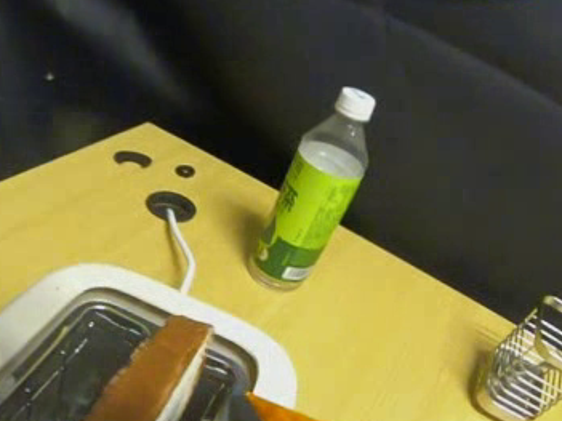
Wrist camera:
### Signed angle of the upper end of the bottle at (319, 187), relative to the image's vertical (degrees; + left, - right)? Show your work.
Ends: upper (357, 89); lower (275, 283)
Result: -23

